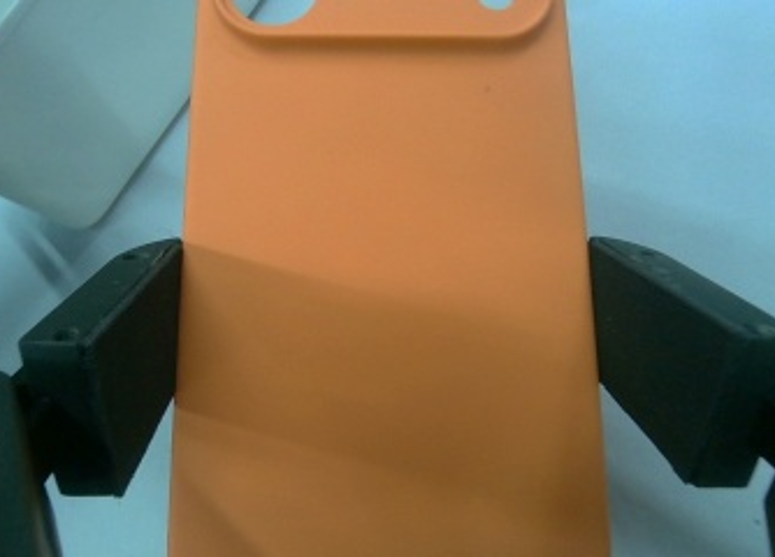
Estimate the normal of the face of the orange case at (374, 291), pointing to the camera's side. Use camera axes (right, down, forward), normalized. [0.11, -0.06, -0.99]
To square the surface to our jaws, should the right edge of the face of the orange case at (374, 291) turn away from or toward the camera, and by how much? turn it toward the camera by 2 deg
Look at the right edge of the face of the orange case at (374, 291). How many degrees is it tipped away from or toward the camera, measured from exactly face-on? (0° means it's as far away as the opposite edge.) away from the camera by 5 deg
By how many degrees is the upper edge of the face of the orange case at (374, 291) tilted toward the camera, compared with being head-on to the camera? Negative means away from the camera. -2
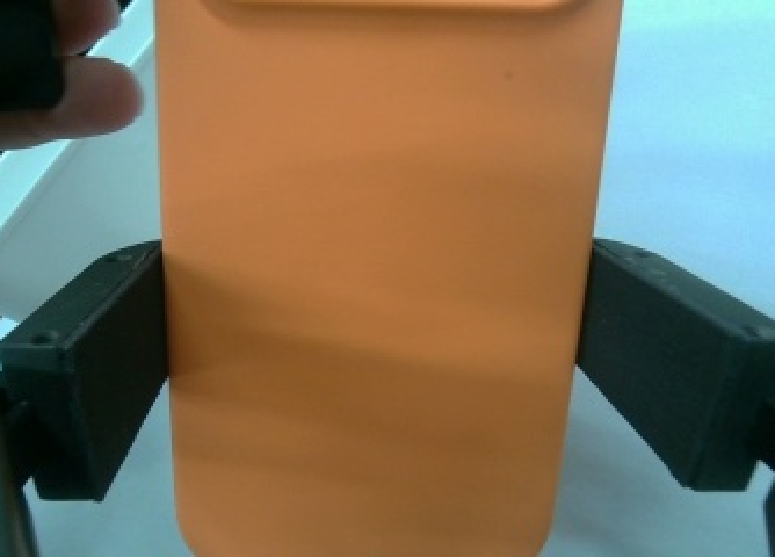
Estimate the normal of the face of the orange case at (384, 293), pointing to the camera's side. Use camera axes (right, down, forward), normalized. [0.06, 0.18, -0.98]
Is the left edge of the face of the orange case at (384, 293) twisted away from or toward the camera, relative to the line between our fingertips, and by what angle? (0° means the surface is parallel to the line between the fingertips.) away from the camera by 3 deg
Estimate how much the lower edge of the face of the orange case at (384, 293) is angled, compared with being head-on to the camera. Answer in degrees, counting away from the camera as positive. 12
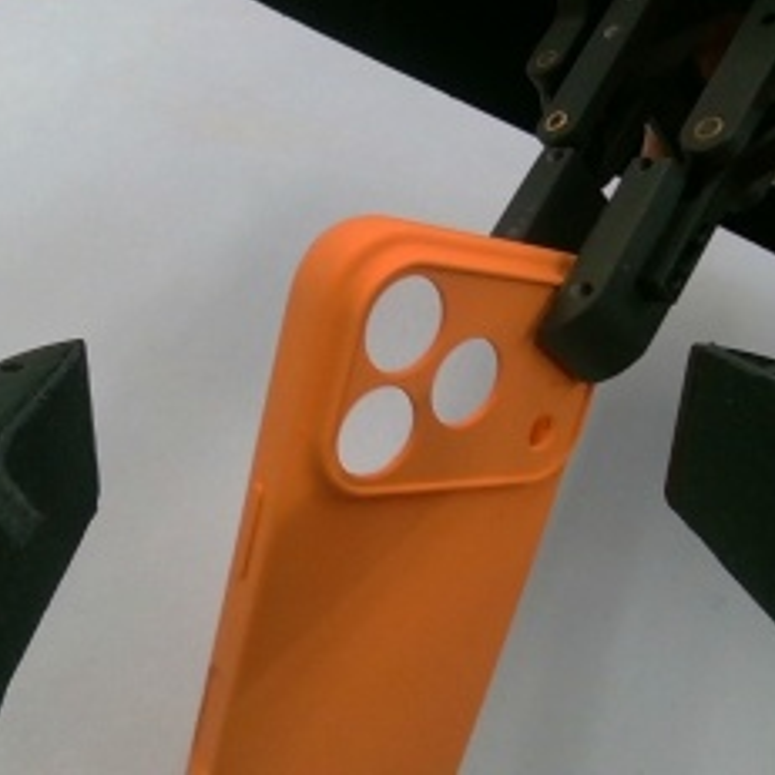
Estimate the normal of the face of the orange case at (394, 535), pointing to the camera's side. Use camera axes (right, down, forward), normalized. [0.55, 0.35, -0.75]
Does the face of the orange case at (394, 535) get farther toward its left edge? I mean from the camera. no
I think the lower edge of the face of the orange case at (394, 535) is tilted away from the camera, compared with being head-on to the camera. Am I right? yes
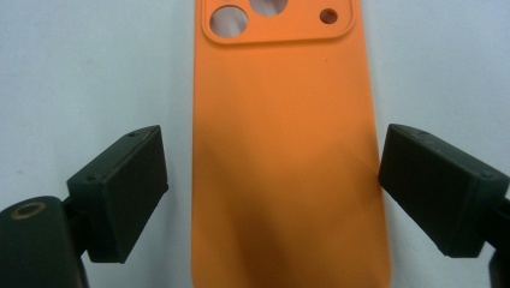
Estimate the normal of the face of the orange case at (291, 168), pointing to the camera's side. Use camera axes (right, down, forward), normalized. [-0.07, -0.19, -0.98]
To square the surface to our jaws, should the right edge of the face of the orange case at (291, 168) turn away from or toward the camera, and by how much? turn it away from the camera by 4 deg
